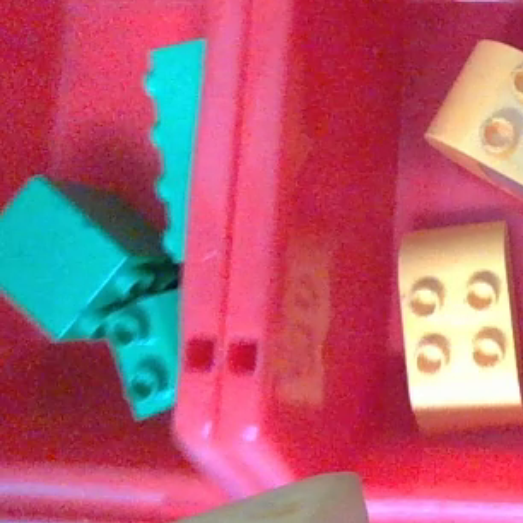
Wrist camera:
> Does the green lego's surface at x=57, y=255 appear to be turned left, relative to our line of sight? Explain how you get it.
Normal (right, down, forward): (-0.47, -0.06, -0.88)
Result: Yes
